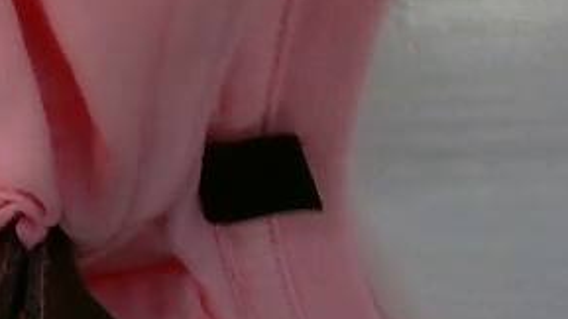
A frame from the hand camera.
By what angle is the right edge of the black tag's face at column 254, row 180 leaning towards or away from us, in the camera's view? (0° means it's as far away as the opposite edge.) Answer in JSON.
{"direction": "none", "degrees": 0}

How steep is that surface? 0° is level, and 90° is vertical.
9°

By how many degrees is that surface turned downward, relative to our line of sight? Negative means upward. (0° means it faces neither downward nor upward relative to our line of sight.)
32

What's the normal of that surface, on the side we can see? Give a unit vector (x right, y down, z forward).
[0.04, 0.50, -0.86]

